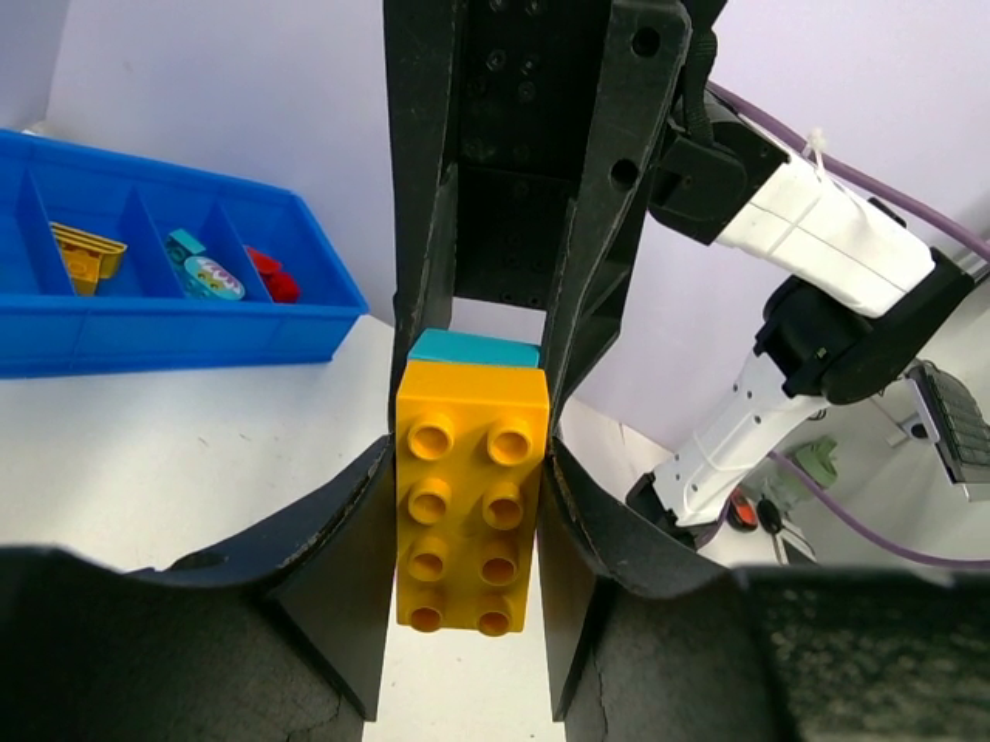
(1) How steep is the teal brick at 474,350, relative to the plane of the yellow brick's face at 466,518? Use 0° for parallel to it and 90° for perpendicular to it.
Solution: 0°
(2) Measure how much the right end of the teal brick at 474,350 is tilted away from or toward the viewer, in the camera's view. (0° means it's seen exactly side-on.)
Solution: 0°
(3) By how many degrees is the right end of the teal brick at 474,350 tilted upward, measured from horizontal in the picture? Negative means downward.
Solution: -6
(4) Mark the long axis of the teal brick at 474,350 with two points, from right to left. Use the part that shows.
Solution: 539,357 and 408,344
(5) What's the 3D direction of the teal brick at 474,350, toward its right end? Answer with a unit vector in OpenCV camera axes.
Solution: x=0.99, y=0.10, z=0.04
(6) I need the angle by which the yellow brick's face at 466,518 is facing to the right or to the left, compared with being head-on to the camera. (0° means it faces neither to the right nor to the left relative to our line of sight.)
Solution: 2° left
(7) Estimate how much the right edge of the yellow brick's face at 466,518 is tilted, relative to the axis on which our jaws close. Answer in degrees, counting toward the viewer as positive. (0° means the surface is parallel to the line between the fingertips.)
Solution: -1
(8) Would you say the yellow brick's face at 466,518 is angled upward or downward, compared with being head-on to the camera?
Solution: down
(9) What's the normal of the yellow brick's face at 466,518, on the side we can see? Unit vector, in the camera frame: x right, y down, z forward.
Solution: x=0.01, y=0.37, z=-0.93
